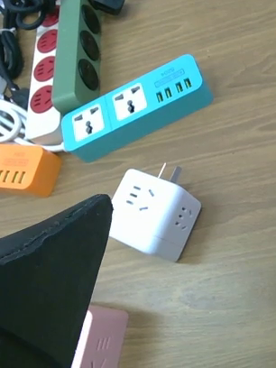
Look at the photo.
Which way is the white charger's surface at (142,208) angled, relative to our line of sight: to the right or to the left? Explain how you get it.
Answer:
Normal (right, down, forward): [-0.47, -0.33, -0.82]
Result: to the left
